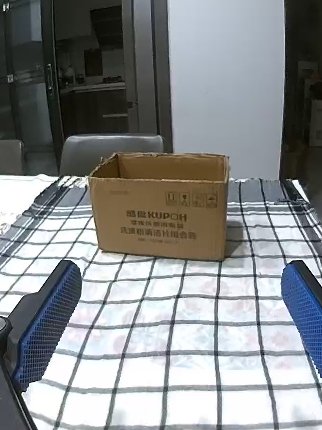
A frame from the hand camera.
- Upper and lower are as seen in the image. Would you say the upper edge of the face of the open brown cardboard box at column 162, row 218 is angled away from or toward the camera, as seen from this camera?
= toward the camera
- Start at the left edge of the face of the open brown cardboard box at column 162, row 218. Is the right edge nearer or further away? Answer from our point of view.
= nearer
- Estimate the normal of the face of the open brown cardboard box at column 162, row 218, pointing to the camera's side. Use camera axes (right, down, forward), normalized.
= (-0.22, 0.48, -0.85)
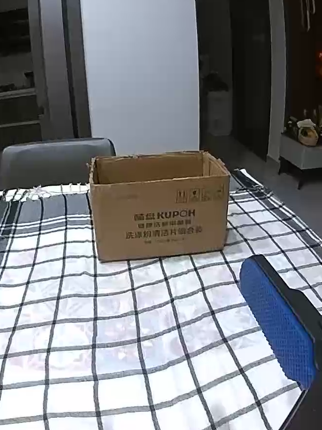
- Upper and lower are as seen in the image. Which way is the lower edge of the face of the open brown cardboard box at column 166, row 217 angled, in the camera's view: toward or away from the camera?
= away from the camera
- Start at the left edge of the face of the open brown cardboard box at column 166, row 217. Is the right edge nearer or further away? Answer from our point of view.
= further away
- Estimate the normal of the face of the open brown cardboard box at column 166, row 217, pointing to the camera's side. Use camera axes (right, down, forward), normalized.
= (0.15, 0.49, -0.86)
